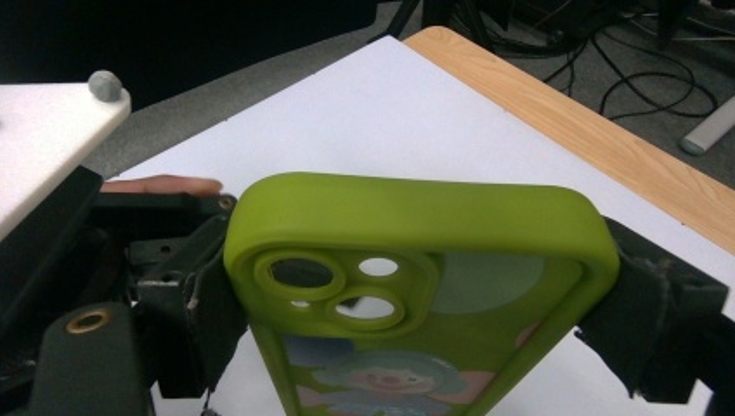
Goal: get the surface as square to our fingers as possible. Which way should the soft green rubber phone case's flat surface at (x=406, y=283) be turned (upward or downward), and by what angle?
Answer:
turn it 27 degrees up
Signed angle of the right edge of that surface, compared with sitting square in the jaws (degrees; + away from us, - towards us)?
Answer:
-1
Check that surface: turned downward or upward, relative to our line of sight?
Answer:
down
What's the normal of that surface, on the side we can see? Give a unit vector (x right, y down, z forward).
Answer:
x=-0.02, y=0.71, z=-0.71
